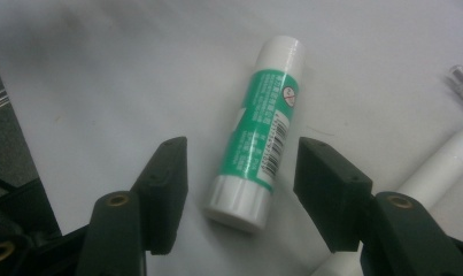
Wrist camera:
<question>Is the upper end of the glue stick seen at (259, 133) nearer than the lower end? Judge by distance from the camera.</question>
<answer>Nope.</answer>
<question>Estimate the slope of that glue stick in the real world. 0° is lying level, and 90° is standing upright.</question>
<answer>2 degrees.</answer>
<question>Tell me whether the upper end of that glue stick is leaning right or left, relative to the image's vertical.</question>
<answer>Right.</answer>
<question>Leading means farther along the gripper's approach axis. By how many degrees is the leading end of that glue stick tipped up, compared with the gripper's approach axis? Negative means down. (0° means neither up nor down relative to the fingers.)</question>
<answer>46</answer>
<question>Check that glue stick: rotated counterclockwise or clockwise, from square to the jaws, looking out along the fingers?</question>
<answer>Clockwise.</answer>
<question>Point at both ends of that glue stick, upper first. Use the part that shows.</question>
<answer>(287, 36) and (233, 226)</answer>
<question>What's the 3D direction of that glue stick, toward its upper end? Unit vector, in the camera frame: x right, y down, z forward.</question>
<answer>(0.29, -0.85, 0.43)</answer>
